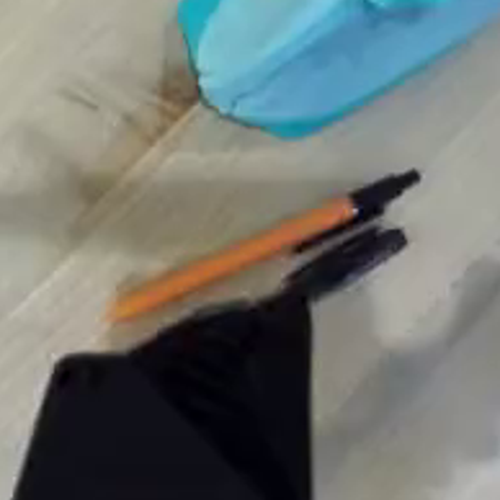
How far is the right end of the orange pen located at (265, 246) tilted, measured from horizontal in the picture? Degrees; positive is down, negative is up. -23
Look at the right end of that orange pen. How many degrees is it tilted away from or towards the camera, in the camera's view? away by 4°
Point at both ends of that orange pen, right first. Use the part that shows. (421, 180) and (107, 313)
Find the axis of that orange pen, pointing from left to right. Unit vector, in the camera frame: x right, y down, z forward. x=0.92, y=-0.39, z=0.05
